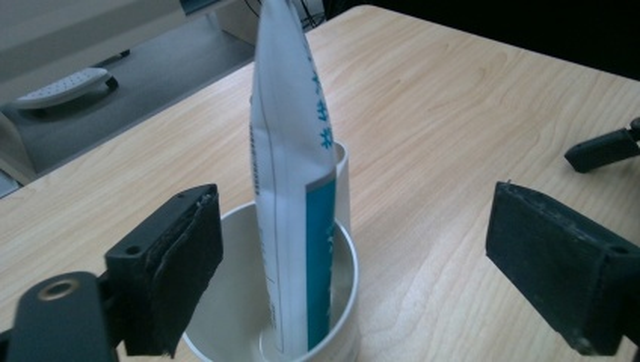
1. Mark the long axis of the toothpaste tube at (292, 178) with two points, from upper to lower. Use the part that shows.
(277, 0) and (307, 355)
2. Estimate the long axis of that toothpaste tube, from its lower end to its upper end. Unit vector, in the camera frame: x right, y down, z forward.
x=-0.04, y=-0.92, z=-0.39
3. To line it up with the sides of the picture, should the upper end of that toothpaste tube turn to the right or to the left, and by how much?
Turn it 5 degrees right
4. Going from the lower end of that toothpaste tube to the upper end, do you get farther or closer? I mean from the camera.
Closer
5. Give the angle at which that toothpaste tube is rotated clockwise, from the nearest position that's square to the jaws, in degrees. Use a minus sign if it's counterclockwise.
-3
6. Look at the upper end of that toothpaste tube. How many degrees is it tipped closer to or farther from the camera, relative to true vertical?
25 degrees farther
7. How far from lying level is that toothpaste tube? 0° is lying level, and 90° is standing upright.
63 degrees
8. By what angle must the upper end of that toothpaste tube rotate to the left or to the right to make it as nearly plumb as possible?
Turn it 12 degrees left
